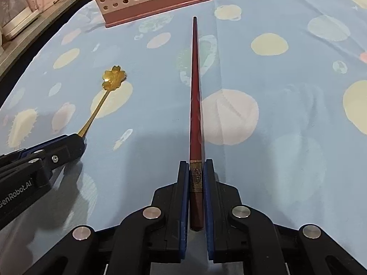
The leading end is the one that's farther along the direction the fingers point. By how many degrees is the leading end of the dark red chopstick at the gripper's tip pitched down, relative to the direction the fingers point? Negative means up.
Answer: -30
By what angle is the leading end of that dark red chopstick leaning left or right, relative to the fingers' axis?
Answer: 1° left
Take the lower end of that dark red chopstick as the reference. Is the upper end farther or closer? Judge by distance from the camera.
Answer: farther
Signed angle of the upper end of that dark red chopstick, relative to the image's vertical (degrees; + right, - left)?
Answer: -1
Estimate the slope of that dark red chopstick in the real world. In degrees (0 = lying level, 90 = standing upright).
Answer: 4°
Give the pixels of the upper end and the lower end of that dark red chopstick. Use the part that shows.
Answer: (194,16) and (197,231)
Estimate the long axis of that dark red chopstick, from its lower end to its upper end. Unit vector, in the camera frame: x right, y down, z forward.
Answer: x=0.03, y=-0.78, z=0.63
